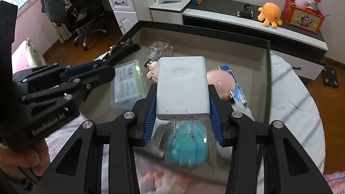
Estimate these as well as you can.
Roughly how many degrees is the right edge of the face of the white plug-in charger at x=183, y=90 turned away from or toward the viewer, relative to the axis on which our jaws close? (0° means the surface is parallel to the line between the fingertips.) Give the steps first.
Normal (right, down, forward): x=-0.09, y=-0.33, z=-0.94
Line between the fingertips: x=1.00, y=0.01, z=-0.06
Result: 2 degrees toward.
